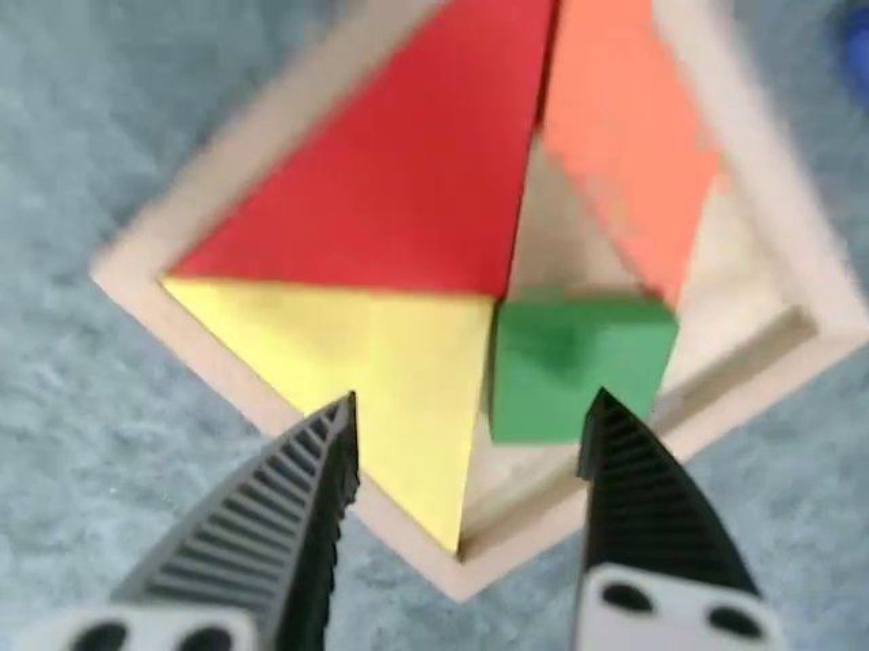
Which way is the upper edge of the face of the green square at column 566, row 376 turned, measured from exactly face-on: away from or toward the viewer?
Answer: toward
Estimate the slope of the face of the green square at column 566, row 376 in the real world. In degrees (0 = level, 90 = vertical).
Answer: 4°
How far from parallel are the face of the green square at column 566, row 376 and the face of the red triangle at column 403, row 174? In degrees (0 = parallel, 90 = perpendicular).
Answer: 4°
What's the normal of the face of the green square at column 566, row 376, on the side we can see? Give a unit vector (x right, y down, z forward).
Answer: (-0.01, 0.49, -0.87)
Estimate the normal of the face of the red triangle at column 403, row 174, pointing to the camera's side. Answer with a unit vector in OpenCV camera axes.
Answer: (0.03, 0.44, -0.90)
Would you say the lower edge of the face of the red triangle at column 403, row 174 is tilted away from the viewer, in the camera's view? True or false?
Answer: true
